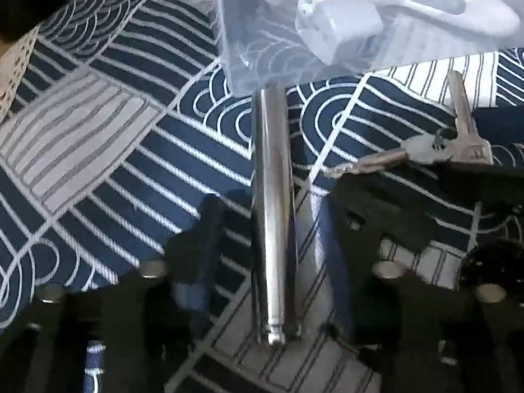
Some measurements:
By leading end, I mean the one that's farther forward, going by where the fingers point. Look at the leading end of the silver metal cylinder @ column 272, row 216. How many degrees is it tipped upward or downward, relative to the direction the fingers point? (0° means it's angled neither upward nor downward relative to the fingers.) 39° up
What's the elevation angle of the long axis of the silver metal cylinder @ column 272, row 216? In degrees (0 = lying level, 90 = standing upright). 4°
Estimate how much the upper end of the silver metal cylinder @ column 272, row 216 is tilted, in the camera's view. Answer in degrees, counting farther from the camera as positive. 23
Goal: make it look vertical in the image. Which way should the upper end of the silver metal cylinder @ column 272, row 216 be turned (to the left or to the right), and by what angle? turn it 1° right
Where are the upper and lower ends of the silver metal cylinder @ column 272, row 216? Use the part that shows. column 270, row 85 and column 273, row 345
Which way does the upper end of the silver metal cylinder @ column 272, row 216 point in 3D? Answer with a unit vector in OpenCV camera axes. [0.00, -0.92, 0.39]
